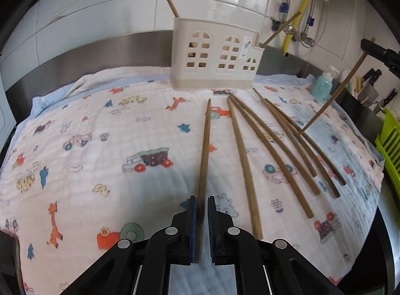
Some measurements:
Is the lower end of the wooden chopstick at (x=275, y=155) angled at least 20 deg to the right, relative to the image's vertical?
Yes.
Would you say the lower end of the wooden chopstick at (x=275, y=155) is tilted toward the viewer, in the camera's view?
Yes.
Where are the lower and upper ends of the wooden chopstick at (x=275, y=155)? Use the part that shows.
(x=311, y=218) and (x=230, y=97)
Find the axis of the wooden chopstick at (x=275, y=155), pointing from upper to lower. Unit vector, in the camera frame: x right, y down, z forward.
x=0.29, y=0.71, z=-0.64
